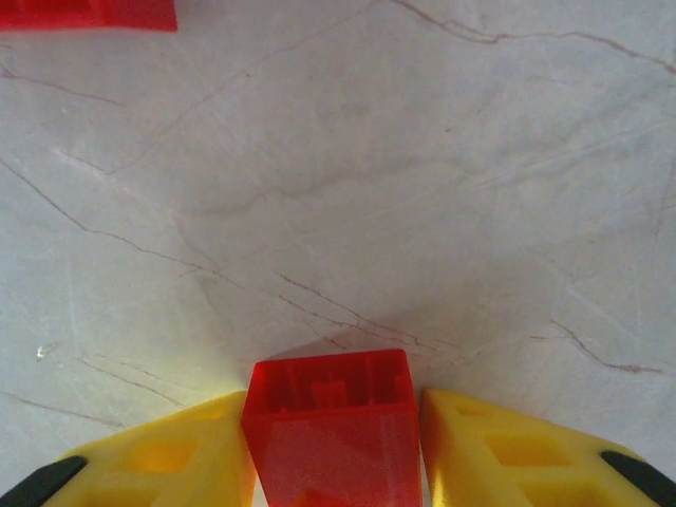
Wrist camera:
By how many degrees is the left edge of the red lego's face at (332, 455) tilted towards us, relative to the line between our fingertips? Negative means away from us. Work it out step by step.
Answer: Normal (right, down, forward): x=0.00, y=0.38, z=-0.93
Line between the fingertips: x=1.00, y=-0.01, z=0.00
Result: 0
